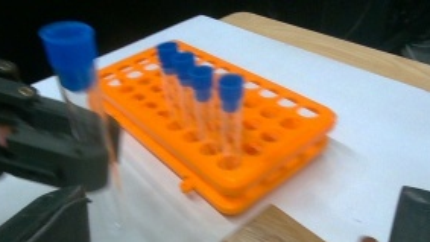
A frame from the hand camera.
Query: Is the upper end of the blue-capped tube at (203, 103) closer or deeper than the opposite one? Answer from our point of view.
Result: Closer.
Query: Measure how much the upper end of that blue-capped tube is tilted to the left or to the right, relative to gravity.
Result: 2° right.
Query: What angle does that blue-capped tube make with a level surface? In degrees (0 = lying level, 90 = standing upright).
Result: 83°.
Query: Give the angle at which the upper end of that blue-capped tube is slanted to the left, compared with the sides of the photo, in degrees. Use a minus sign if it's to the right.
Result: 5
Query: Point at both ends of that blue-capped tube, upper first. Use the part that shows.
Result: (200, 65) and (206, 139)
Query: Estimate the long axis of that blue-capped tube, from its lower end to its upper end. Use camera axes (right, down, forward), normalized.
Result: [-0.04, -0.74, -0.67]
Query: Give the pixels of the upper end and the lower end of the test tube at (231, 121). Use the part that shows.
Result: (230, 73) and (231, 166)
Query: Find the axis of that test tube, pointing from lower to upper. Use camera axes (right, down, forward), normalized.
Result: [-0.05, -0.77, -0.64]
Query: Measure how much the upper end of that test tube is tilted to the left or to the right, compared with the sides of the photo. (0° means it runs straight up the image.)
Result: 1° left.
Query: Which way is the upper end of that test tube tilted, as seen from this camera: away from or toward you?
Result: Toward.
